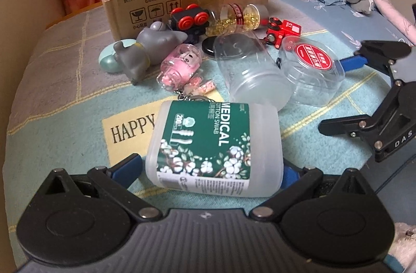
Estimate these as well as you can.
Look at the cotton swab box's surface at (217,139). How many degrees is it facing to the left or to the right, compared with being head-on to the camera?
2 degrees right
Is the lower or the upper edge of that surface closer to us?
lower
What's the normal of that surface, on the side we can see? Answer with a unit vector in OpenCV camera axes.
x=-0.01, y=-0.50, z=-0.87
